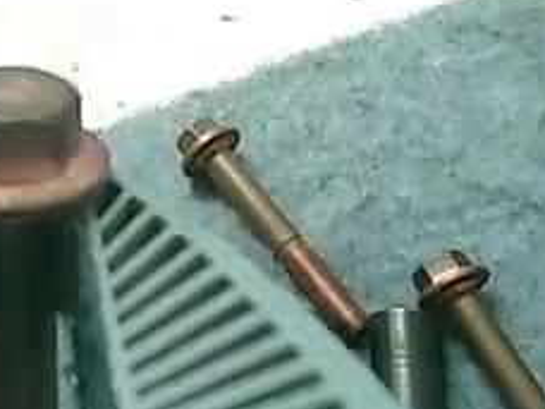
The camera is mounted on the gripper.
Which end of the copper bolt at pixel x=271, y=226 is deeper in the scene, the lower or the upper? The upper end.
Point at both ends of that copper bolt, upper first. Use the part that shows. x=187, y=126 and x=361, y=332
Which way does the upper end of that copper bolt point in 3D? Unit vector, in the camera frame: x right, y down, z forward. [-0.61, -0.72, 0.32]
